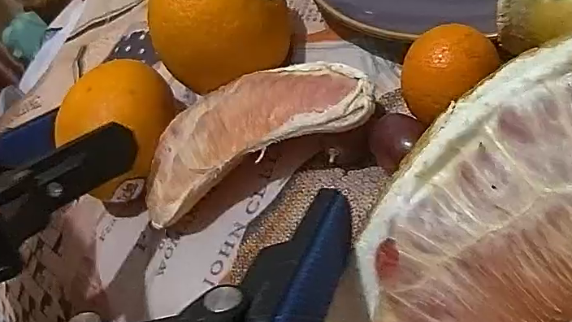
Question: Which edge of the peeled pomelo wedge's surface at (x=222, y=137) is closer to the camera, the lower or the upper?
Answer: lower

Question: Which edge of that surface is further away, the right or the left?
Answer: left

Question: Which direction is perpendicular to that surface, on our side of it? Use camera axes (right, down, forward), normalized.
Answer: x=-0.59, y=-0.36, z=-0.72

